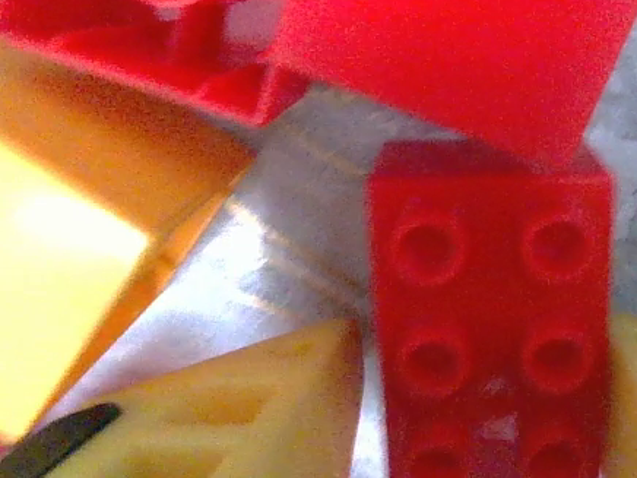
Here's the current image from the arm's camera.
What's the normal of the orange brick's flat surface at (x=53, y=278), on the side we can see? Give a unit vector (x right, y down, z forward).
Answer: (-0.18, 0.42, -0.89)
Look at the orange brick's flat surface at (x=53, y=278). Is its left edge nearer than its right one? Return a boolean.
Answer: False
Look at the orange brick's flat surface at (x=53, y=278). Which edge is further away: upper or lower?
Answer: The lower edge
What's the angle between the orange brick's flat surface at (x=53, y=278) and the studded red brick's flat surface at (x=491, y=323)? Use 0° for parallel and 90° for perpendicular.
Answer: 5°
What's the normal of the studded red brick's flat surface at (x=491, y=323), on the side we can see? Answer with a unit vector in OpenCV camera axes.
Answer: (-0.26, 0.38, -0.89)
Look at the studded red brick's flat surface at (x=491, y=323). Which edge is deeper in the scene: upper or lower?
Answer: The lower edge
